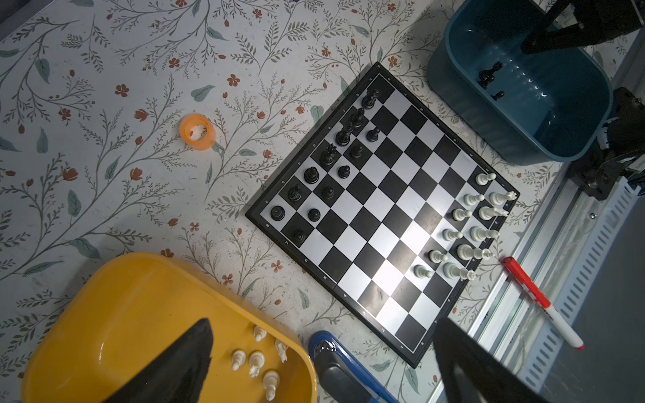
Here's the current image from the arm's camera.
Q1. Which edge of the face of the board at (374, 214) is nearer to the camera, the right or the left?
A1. left

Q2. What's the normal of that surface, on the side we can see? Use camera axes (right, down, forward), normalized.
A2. (0.13, -0.13, -0.98)

